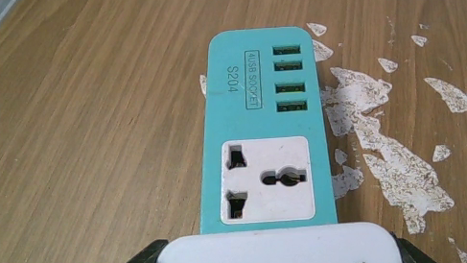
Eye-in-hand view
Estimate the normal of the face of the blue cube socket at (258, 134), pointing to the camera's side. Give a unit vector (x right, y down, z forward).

(-0.14, -0.50, -0.85)

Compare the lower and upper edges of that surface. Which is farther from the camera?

The upper edge.

